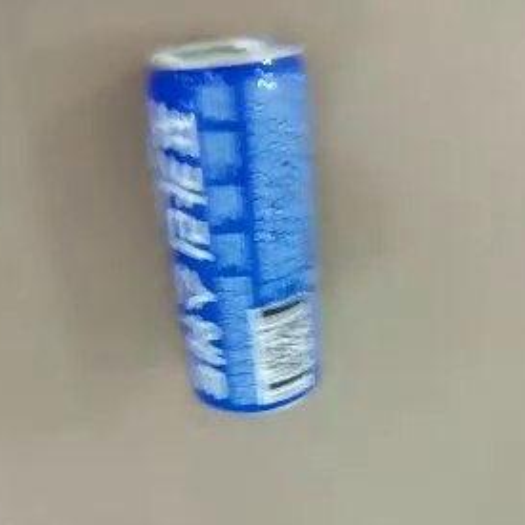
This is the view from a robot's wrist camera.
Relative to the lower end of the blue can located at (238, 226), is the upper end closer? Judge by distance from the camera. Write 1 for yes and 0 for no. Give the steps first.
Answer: Ends: upper (207, 42); lower (267, 410)
Axis, lower to upper (right, down, forward): [-0.13, -0.91, -0.39]
Result: 1
